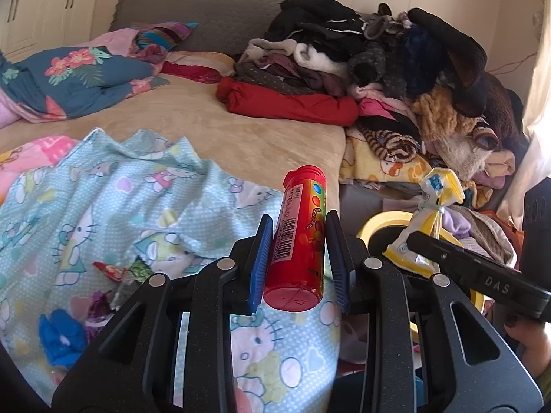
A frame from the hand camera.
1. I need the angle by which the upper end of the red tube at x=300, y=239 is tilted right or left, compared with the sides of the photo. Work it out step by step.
Ends: upper x=306, y=165; lower x=292, y=312
Result: 5° right
